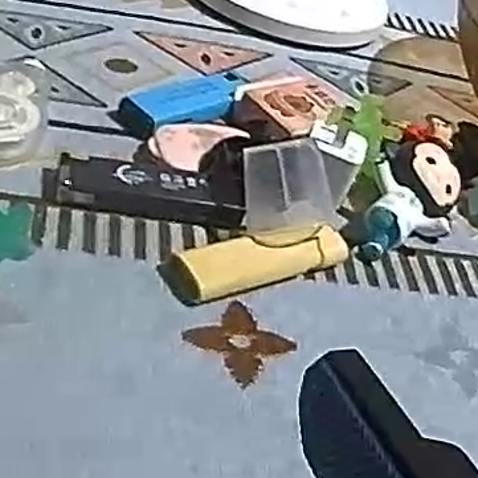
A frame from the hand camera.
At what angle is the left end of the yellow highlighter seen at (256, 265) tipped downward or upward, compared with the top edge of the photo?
down by 12 degrees

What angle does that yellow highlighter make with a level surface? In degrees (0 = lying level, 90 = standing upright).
1 degree

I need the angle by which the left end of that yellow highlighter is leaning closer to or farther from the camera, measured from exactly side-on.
closer by 34 degrees

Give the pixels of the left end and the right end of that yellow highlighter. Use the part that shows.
(164, 283) and (347, 245)

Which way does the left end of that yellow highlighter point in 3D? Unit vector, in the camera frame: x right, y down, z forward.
(-0.83, 0.14, -0.54)

